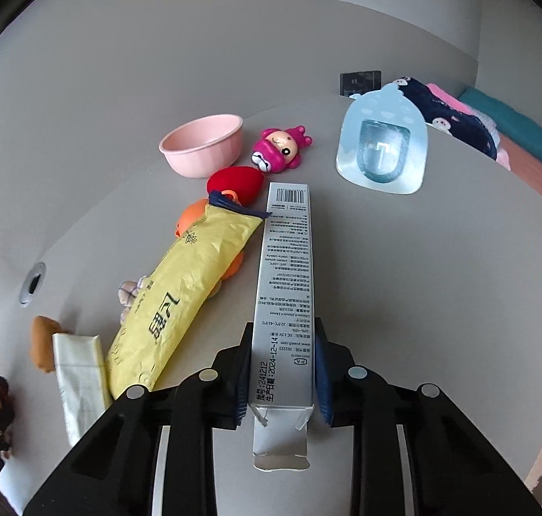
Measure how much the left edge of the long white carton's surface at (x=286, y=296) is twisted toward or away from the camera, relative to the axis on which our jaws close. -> 0°.
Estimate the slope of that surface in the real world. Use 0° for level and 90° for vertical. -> 5°.
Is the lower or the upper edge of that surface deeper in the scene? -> Upper.
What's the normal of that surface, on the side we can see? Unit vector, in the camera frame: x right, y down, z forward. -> (-0.04, -0.61, -0.79)
